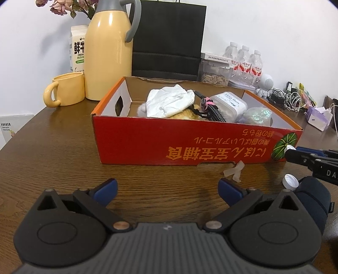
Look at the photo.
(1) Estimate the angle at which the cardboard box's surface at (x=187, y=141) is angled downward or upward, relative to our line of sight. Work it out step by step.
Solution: Normal (right, down, forward): [0.10, 0.58, -0.81]
Result: 38 degrees down
